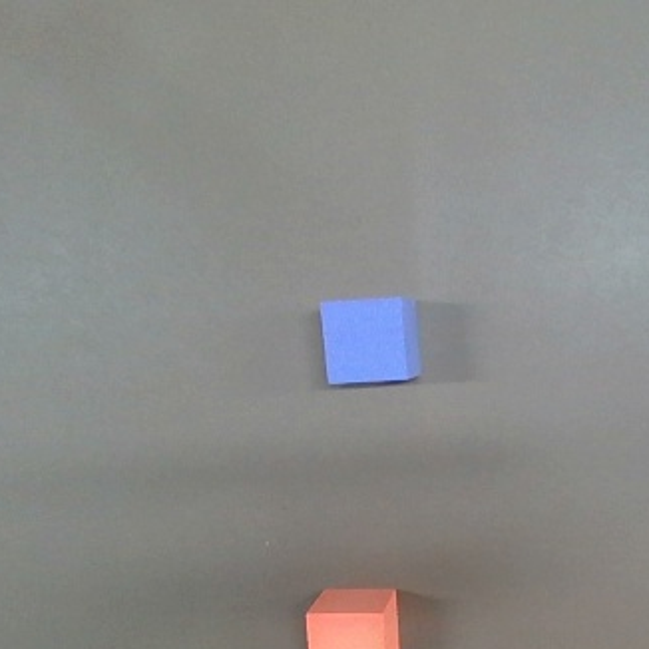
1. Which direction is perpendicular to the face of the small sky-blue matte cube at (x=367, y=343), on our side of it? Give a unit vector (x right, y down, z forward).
(-0.27, 0.03, -0.96)
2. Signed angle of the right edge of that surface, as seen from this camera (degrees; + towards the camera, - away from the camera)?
13
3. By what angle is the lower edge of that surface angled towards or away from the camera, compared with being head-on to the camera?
away by 3 degrees
